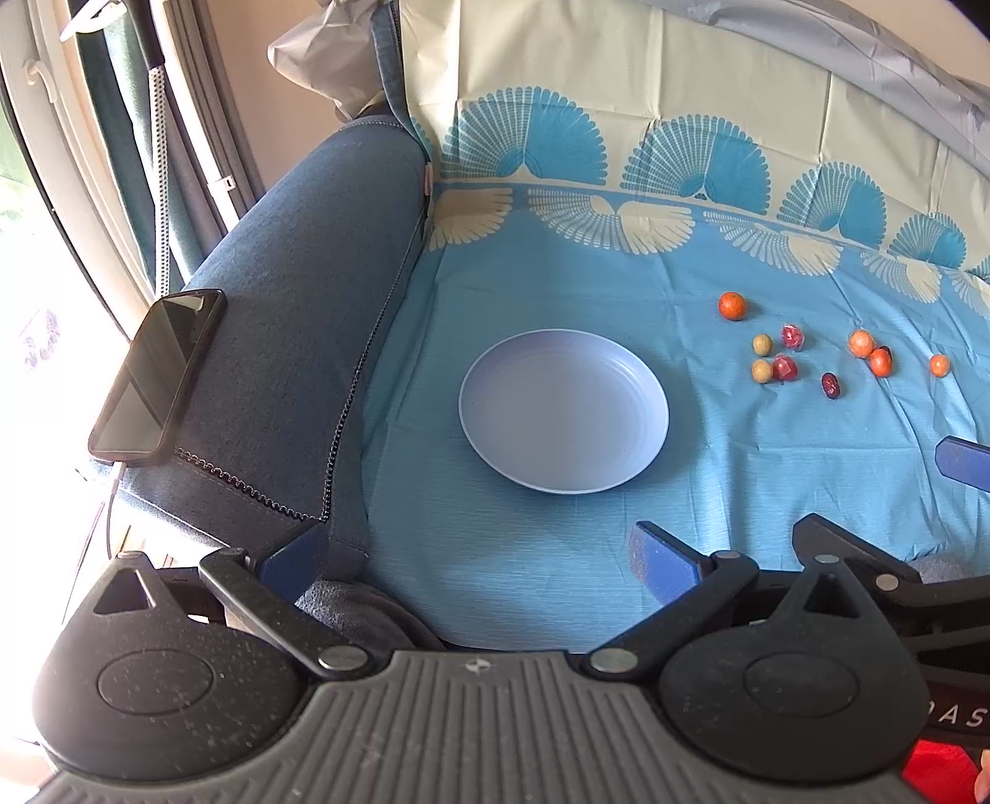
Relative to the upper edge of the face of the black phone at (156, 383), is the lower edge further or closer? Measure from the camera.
closer

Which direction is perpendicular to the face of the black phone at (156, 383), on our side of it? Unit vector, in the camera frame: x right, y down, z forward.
[0.11, -0.61, -0.78]

